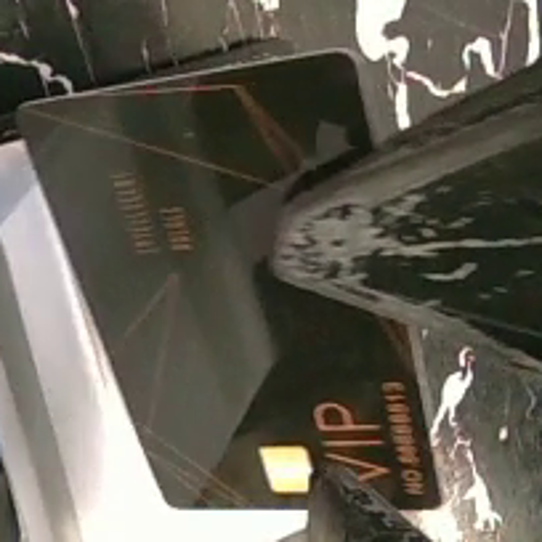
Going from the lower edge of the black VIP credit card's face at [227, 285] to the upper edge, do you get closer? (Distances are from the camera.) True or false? true
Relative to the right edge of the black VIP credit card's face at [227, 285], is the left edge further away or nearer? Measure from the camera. further away
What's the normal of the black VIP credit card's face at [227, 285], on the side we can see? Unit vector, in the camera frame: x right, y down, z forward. [-0.21, 0.51, -0.83]
